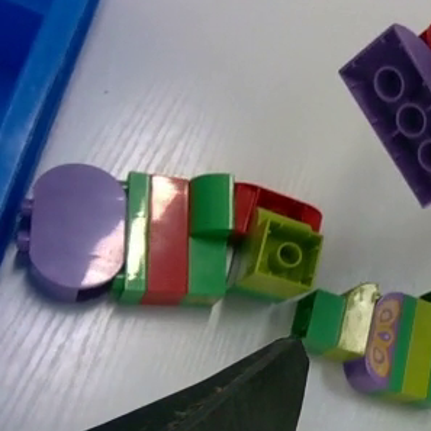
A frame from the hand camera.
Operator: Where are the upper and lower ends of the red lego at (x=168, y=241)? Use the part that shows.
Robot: (x=169, y=177) and (x=167, y=304)
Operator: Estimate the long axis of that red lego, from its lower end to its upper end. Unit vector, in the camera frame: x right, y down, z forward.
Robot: x=0.02, y=-0.94, z=0.35
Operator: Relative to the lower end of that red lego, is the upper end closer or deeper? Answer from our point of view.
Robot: deeper
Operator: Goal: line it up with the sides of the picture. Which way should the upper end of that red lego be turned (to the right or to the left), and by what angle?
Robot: turn it 1 degree left
